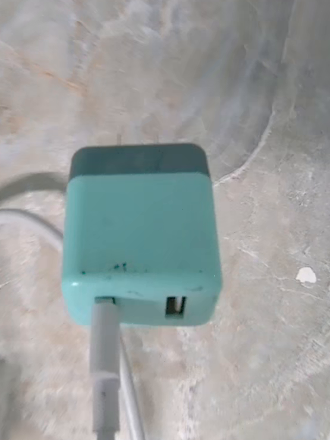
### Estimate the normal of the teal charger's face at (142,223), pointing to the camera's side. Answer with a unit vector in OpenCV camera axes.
x=0.09, y=-0.47, z=-0.88

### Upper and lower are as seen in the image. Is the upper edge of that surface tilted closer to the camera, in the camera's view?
Nope

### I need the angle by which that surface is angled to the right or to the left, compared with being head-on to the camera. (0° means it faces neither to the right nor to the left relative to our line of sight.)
To the right by 2°

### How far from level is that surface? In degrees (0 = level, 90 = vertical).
25°

